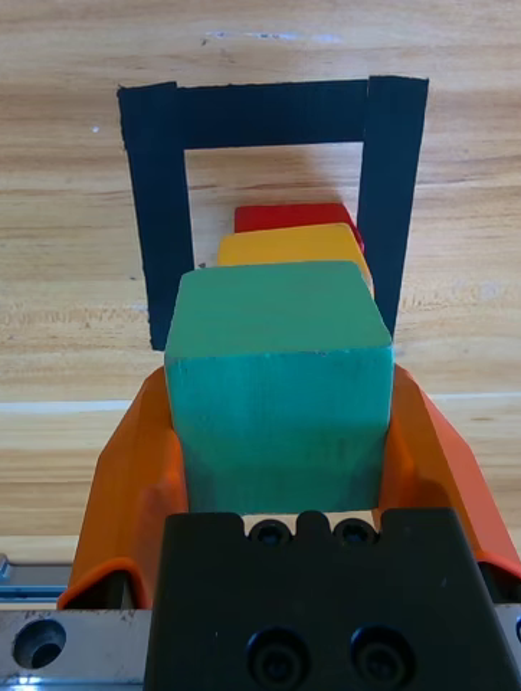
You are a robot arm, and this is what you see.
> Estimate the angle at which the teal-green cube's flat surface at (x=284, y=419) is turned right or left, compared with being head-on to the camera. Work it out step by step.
Normal (right, down, forward): (0.03, 0.46, -0.89)
Result: Right by 4 degrees
